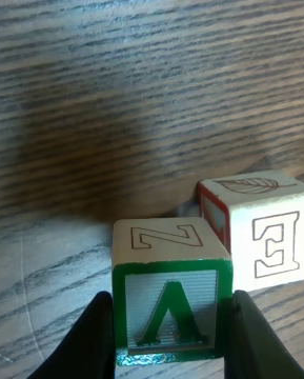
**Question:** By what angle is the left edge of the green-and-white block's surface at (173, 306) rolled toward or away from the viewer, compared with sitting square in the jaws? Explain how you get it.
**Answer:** Normal (right, down, forward): (0.05, 0.14, -0.99)
Line between the fingertips: (1.00, 0.01, -0.04)
Result: 5° toward

